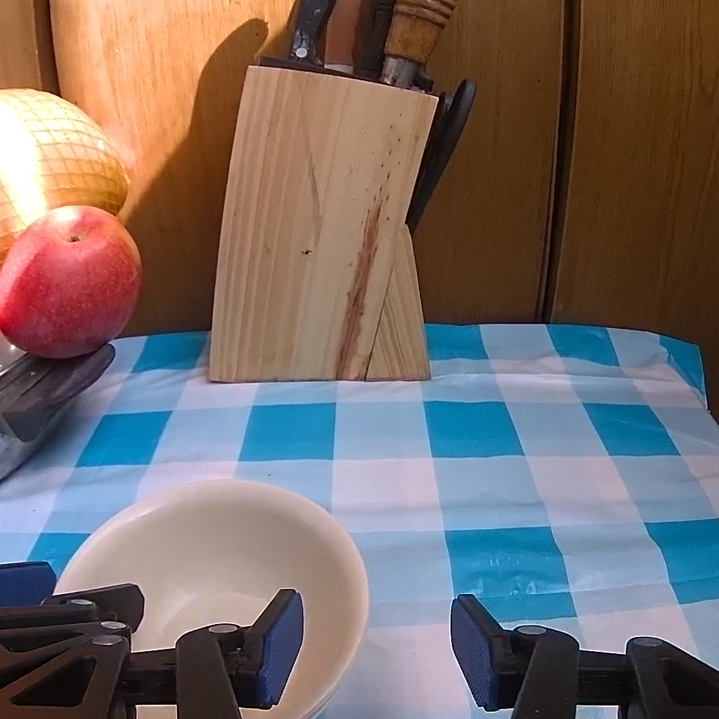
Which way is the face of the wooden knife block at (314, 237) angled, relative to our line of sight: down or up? down
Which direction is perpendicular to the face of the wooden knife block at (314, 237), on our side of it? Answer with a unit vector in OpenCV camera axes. (-0.01, 0.48, -0.88)
